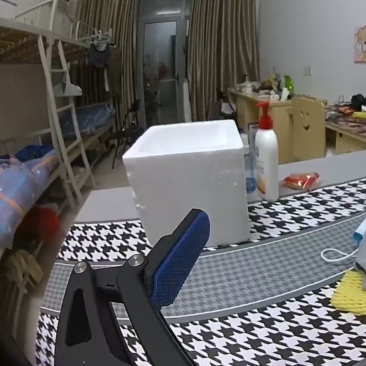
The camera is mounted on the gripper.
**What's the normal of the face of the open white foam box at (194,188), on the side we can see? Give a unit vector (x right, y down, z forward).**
(-0.11, 0.45, -0.89)

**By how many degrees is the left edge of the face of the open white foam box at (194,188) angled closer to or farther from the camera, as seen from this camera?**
4 deg farther from the camera

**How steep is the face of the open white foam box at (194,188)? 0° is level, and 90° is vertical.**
89 deg

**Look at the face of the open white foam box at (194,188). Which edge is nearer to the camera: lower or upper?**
The upper edge

